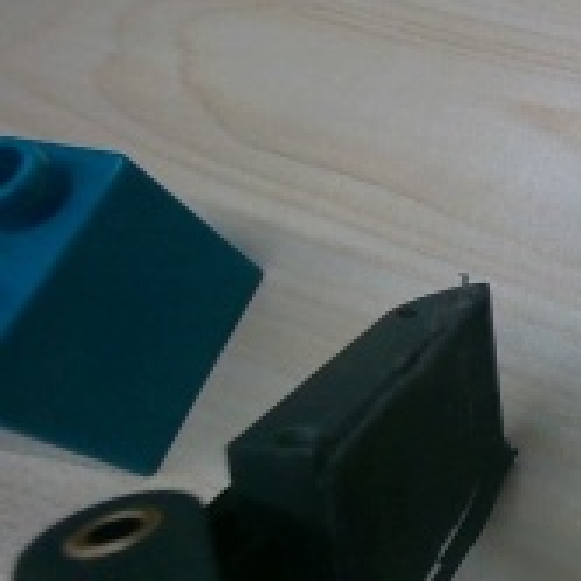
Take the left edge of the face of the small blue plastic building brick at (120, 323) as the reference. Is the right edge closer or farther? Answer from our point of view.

Farther

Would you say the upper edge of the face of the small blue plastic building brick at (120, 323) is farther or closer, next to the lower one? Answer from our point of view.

Closer

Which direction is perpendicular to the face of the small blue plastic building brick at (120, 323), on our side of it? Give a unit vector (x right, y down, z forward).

x=0.81, y=0.17, z=-0.56

